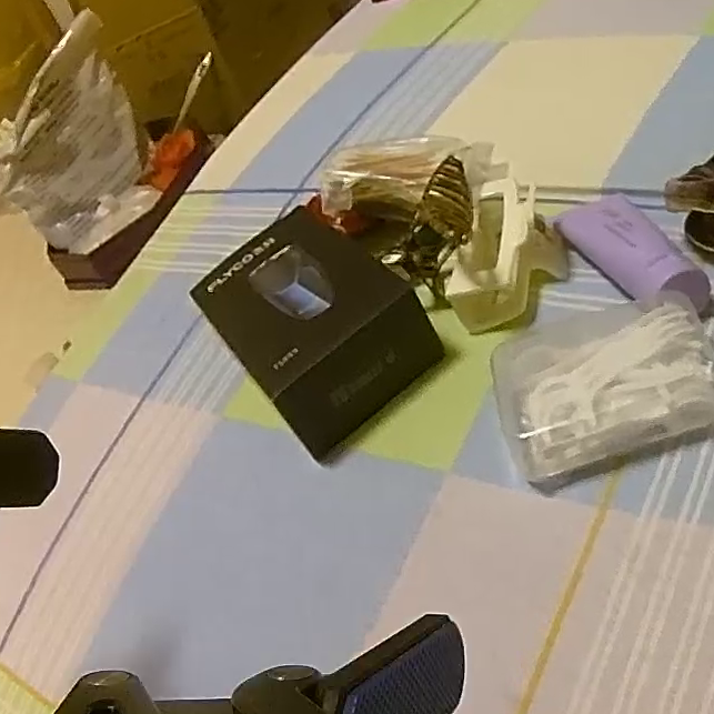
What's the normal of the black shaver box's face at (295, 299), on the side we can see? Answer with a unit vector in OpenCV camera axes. [-0.42, -0.67, -0.62]
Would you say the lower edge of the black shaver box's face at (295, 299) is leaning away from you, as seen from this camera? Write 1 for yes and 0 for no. 0
